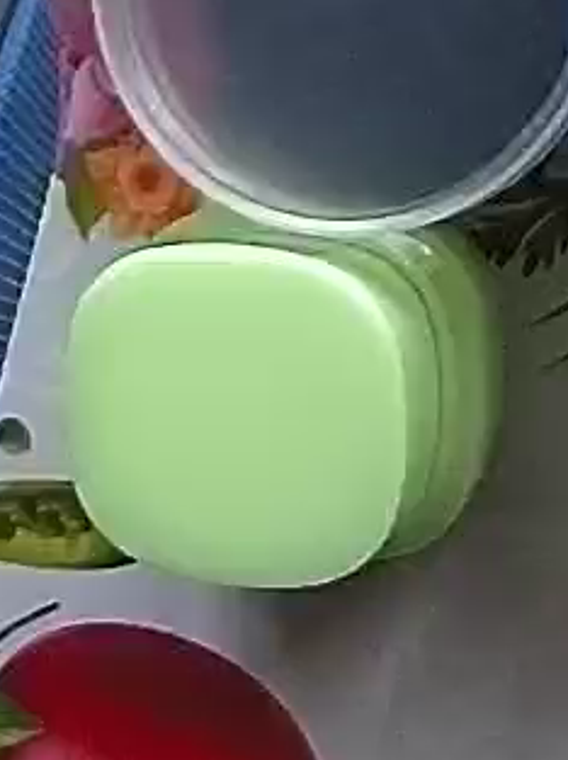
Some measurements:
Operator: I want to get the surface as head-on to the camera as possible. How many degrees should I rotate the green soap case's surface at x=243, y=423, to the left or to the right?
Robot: turn it 22° right
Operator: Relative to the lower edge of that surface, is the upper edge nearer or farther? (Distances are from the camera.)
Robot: nearer
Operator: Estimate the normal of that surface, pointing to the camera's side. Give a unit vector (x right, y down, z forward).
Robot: (-0.34, 0.17, -0.93)
